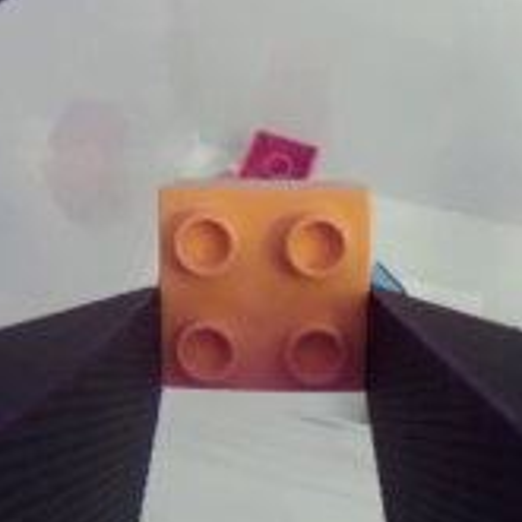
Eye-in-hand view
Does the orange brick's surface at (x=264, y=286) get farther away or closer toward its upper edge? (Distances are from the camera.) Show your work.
Normal (right, down, forward): x=-0.01, y=0.11, z=-0.99
Result: Closer
